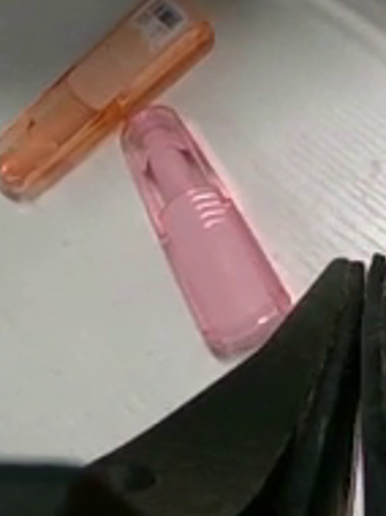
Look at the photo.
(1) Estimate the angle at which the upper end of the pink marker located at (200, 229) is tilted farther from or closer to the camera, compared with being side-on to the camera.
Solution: 29 deg farther from the camera
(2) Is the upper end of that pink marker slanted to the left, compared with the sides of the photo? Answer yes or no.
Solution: yes
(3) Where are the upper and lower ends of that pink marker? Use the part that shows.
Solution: (142, 111) and (258, 346)
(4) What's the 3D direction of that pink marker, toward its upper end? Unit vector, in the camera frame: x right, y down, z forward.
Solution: (-0.38, -0.80, 0.46)
